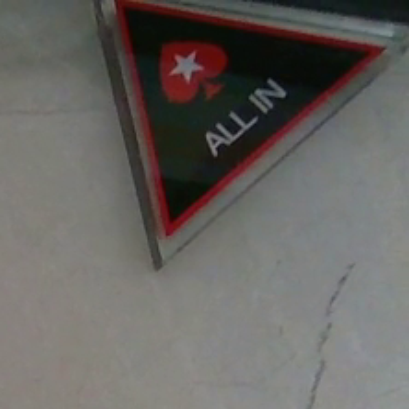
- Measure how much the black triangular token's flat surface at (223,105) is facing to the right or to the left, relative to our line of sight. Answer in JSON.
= {"direction": "right", "degrees": 14}
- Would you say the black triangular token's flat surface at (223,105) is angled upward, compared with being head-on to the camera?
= yes
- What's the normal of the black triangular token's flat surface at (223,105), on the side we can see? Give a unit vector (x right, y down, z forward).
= (0.22, -0.30, -0.93)
